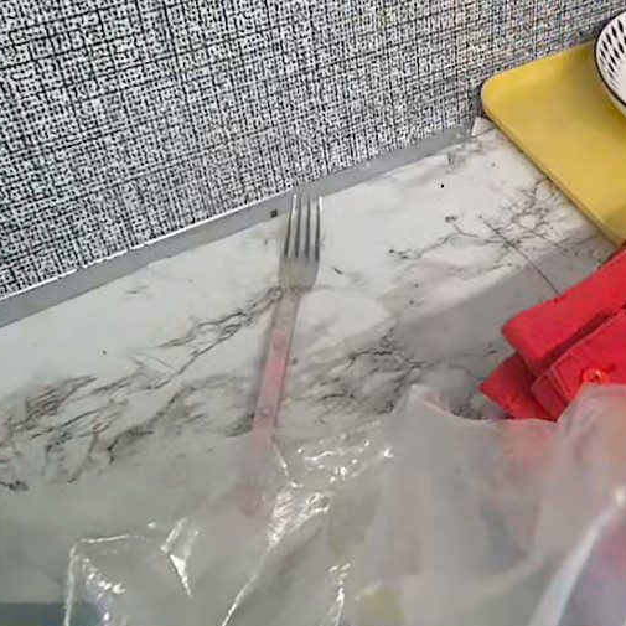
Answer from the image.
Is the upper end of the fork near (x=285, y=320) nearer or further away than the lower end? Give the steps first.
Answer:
Ends: upper (x=311, y=195); lower (x=259, y=446)
Axis, lower to upper (right, down, forward): (0.14, -0.75, 0.65)
Result: Further away
